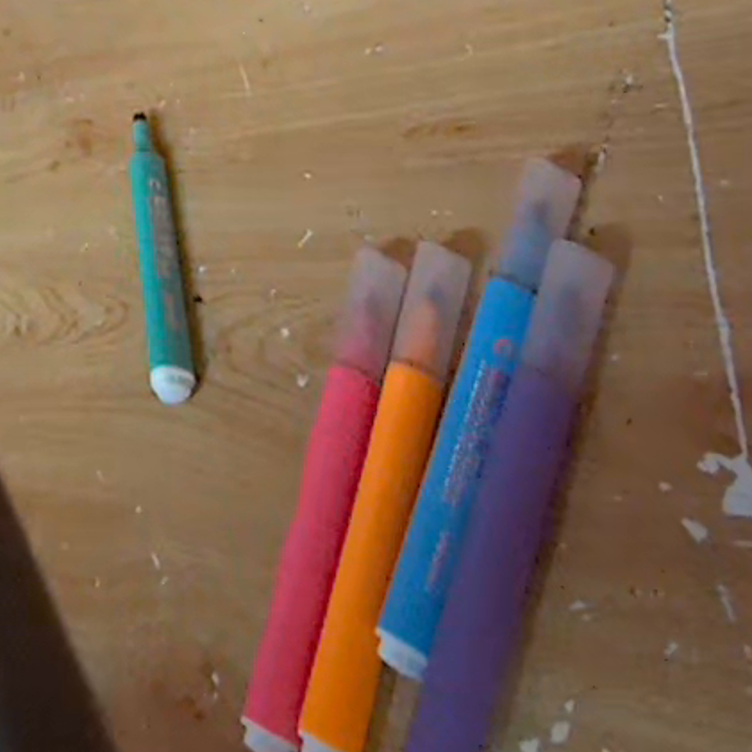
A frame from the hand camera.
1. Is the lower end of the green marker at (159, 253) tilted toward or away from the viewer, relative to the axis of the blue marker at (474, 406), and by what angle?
toward the viewer by 27 deg
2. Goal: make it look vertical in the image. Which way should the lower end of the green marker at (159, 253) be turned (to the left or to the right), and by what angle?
turn it to the left by 7 deg
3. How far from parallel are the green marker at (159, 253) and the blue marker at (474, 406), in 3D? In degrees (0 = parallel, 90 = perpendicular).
39 deg
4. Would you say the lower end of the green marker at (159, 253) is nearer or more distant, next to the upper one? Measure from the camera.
nearer
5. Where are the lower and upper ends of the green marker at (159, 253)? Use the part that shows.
(179, 404) and (141, 113)
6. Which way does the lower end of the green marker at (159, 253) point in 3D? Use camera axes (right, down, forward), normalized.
x=0.18, y=0.82, z=-0.54
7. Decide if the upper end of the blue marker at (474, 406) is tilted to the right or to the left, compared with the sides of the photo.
to the right
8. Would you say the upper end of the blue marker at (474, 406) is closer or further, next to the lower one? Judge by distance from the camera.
further
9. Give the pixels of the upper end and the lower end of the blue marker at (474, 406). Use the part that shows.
(550, 163) and (393, 668)
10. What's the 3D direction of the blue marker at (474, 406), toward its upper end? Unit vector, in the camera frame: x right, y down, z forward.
x=0.39, y=-0.90, z=0.19
